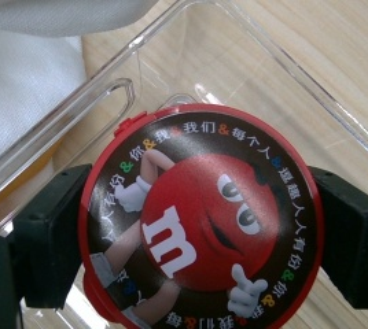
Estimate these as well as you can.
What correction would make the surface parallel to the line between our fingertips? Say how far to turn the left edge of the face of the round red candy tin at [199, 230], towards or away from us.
turn it towards us by 1 degree
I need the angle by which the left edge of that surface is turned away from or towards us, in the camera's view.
towards by 6 degrees
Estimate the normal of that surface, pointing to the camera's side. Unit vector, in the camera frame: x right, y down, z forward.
[0.05, -0.08, -1.00]
